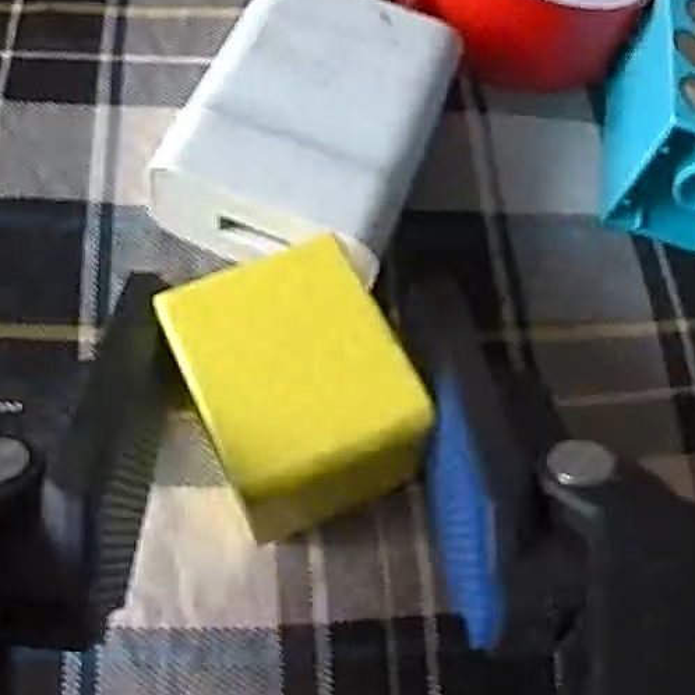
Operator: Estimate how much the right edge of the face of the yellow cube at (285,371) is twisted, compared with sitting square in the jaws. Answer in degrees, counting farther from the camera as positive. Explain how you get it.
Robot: Normal (right, down, forward): x=0.01, y=-0.32, z=-0.95
Line between the fingertips: x=1.00, y=-0.01, z=0.08
Result: -4
